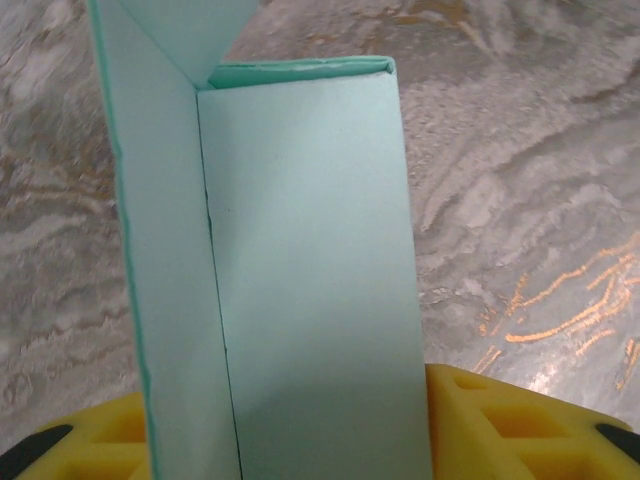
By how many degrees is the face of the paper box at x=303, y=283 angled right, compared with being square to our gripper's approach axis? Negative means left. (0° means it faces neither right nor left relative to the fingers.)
2
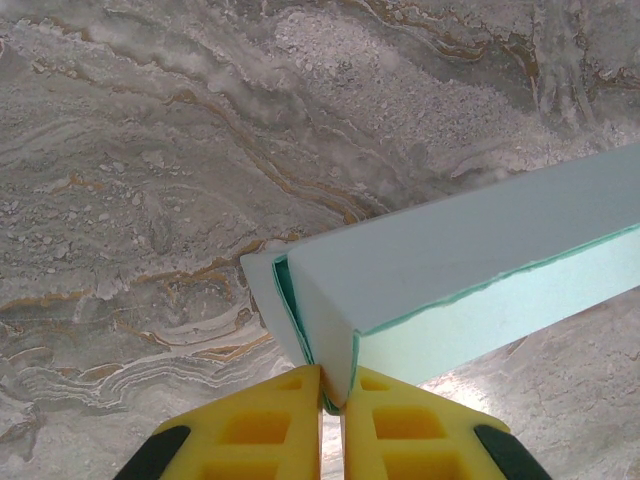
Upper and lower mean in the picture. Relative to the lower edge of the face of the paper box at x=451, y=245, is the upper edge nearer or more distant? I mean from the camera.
more distant
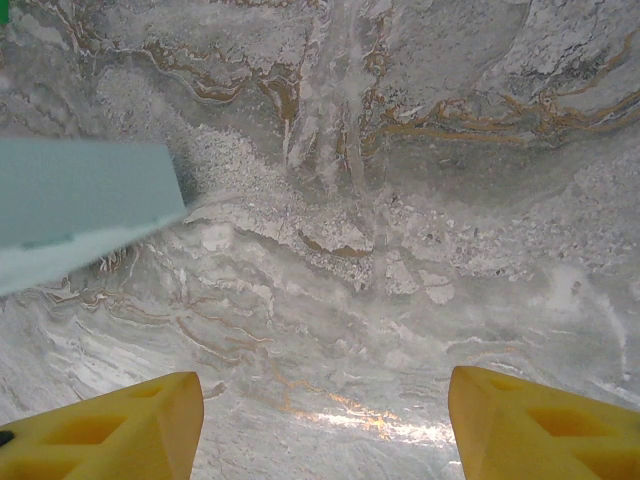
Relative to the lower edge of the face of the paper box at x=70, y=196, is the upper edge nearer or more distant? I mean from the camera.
more distant
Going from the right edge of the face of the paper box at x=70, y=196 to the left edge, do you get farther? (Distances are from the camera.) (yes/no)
no
